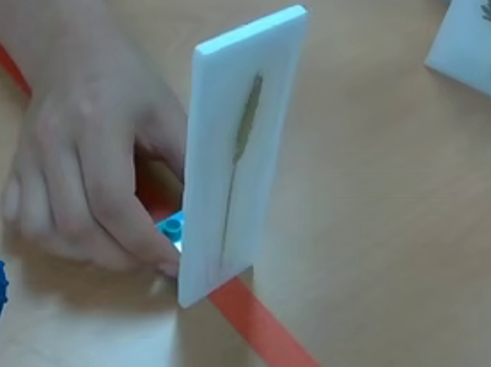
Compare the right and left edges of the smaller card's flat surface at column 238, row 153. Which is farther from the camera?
Right.
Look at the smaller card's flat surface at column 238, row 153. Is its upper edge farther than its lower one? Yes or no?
No.
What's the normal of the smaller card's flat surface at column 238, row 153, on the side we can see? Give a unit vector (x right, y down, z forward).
x=0.66, y=0.59, z=-0.46
